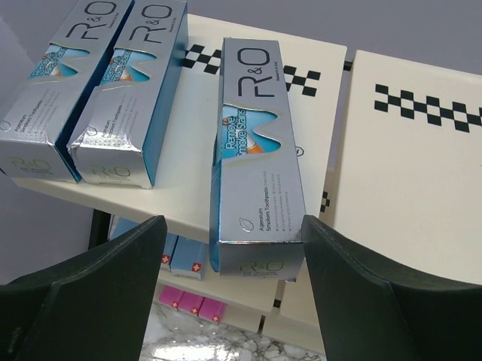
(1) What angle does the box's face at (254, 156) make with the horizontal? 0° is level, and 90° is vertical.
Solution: 3°.
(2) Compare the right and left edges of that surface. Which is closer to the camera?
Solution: Left.
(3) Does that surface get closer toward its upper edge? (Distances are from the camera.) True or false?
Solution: False.
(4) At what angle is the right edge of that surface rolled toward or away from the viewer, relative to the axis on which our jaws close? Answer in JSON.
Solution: {"direction": "away", "degrees": 5}
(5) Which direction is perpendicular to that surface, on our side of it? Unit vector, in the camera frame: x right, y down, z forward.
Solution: x=0.07, y=-0.58, z=-0.81
